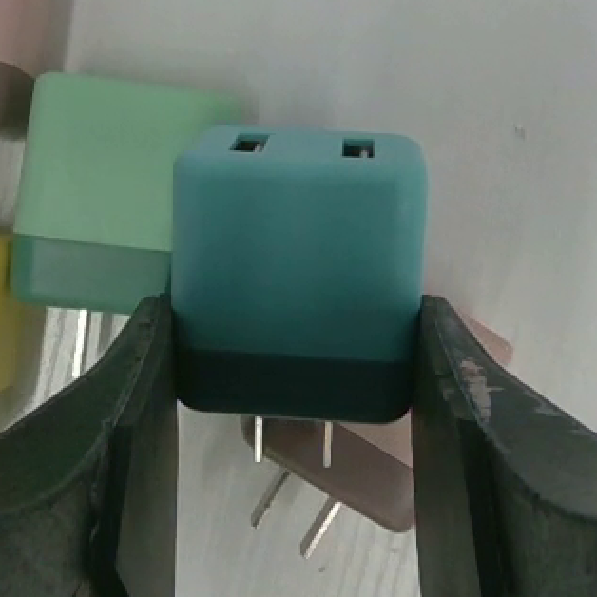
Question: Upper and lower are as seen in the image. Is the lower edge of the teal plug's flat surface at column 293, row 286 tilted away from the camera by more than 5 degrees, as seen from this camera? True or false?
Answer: true

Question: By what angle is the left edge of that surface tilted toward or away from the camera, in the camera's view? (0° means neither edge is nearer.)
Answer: away from the camera by 3 degrees

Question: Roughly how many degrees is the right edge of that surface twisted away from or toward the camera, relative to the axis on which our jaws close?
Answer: toward the camera by 2 degrees

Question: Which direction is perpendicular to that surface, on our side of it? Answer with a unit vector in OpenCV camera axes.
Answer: [-0.05, 0.31, -0.95]

